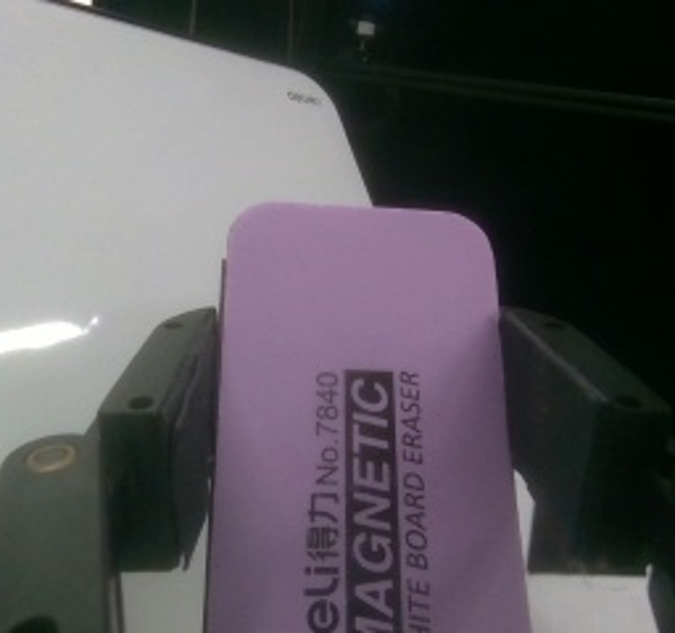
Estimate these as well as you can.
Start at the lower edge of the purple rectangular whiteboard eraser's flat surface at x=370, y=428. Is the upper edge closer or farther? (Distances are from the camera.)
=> Farther
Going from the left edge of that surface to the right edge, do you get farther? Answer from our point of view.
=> Yep
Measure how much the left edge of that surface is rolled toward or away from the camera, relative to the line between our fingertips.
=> 3 deg toward
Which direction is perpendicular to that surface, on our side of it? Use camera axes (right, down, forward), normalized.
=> (0.10, -0.34, -0.93)
